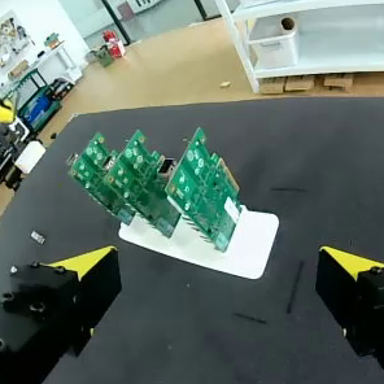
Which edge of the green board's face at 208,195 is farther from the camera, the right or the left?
the right edge
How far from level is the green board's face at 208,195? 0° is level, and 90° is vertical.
88°
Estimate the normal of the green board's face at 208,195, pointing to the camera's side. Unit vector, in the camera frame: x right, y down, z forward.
[0.80, 0.13, -0.58]
